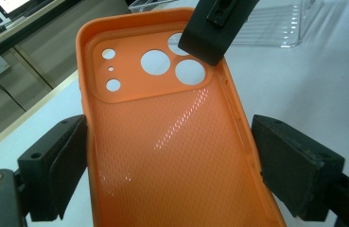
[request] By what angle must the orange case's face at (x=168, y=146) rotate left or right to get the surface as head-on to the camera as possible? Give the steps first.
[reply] Normal (right, down, forward): x=0.12, y=-0.35, z=-0.93
Result: Turn it 6 degrees left.
